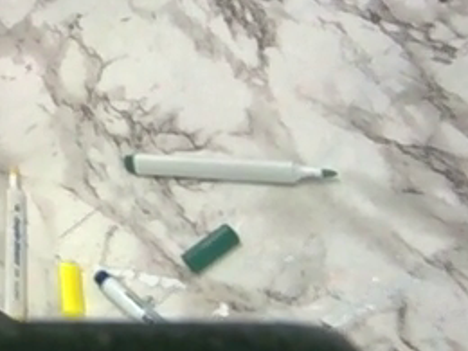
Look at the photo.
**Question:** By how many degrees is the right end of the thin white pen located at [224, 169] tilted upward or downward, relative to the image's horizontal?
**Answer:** 3° down

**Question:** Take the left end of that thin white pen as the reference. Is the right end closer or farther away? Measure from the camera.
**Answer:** Closer

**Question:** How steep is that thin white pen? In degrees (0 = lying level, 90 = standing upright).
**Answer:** 3°

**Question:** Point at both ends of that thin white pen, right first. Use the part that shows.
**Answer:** [335, 175] and [124, 164]

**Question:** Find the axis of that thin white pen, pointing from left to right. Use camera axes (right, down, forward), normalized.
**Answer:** (0.99, 0.04, -0.16)

